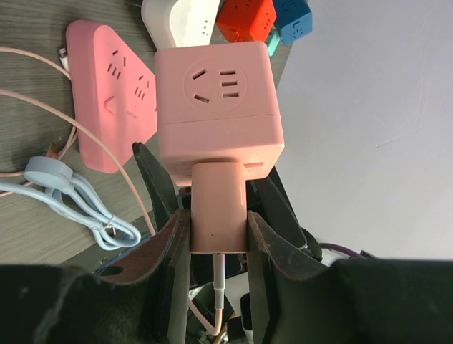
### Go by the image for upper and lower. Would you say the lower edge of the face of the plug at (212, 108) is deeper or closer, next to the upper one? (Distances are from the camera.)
closer

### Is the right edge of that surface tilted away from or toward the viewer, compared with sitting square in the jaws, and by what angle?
toward the viewer by 1°

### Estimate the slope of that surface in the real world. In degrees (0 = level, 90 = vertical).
79°

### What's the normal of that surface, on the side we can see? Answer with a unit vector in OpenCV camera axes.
[0.01, -0.28, -0.96]

